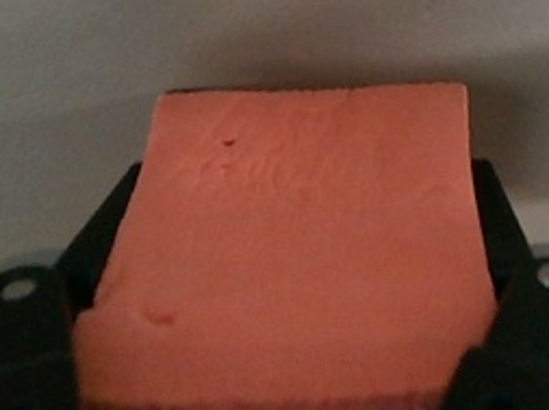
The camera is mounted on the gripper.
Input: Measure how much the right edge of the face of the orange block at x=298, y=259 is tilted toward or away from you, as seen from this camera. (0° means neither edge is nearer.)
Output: 5 degrees toward
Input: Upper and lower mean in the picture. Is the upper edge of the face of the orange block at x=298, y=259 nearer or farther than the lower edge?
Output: farther
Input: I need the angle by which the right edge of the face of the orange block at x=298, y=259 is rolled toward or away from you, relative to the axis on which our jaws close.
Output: 1 degree toward
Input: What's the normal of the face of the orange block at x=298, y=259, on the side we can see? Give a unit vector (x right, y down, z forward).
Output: x=-0.08, y=-0.67, z=-0.74
